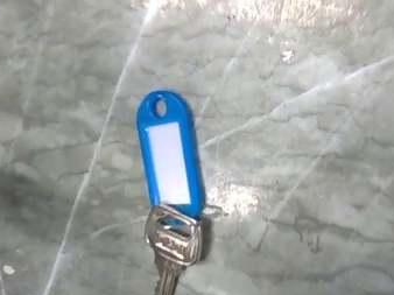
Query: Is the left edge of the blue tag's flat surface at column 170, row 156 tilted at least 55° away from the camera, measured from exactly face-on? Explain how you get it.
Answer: Normal (right, down, forward): x=-0.47, y=0.11, z=-0.88
Result: no
